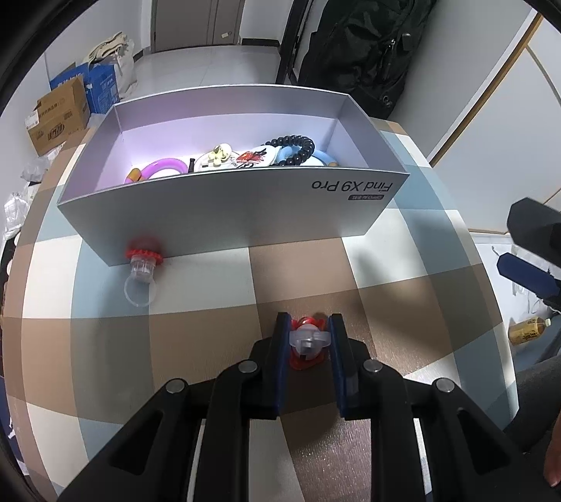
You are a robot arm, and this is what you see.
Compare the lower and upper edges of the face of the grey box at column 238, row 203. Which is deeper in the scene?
Lower.
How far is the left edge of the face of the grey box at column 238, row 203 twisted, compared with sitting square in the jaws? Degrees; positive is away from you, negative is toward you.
-14
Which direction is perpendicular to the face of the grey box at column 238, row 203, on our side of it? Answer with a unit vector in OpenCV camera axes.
[0.20, 0.86, -0.46]
